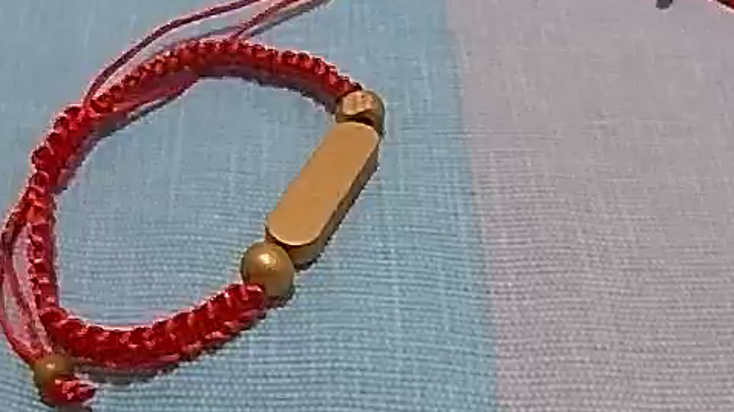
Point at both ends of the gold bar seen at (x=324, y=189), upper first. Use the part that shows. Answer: (x=368, y=123) and (x=280, y=255)
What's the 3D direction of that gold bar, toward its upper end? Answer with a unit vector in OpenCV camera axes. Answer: x=0.40, y=-0.65, z=0.65
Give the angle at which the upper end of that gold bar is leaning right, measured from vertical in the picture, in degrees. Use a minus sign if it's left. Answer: 34
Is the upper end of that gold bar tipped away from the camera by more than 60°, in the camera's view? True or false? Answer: False
